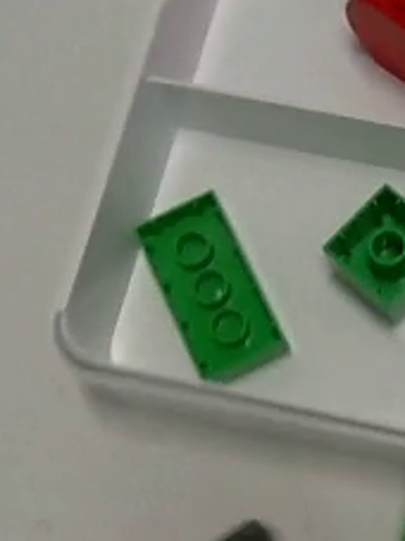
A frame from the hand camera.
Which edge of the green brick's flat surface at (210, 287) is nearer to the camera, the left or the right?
right
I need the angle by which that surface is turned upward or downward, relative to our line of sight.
21 degrees up
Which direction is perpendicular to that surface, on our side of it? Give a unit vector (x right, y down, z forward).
[-0.29, -0.36, -0.88]
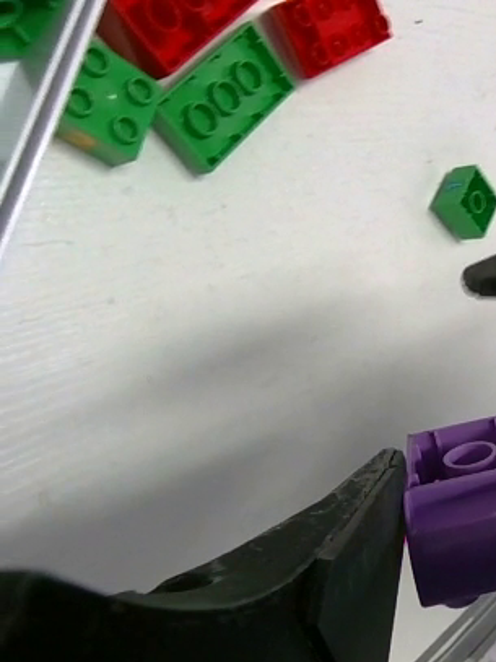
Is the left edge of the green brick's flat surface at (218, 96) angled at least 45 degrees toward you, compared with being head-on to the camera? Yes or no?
no
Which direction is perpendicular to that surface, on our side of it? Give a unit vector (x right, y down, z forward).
[0.51, 0.00, -0.86]
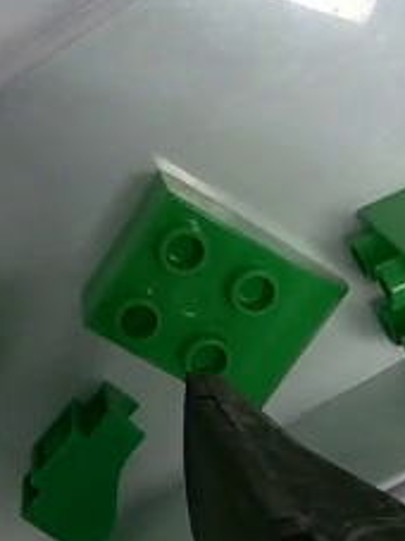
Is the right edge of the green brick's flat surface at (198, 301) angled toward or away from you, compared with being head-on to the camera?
away
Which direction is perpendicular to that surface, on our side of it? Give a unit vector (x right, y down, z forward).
[0.16, 0.32, -0.93]
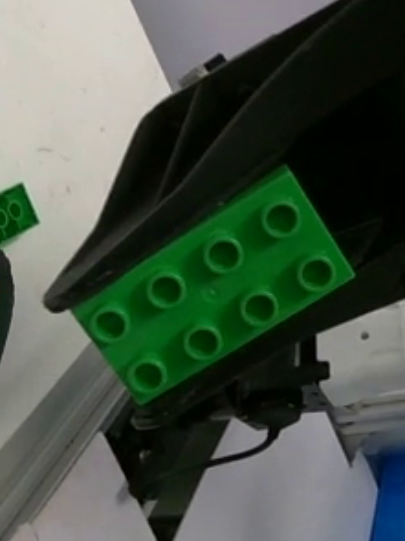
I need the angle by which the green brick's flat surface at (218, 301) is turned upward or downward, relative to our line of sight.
20 degrees down
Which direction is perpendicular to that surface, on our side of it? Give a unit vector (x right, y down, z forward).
[-0.01, 0.30, -0.95]
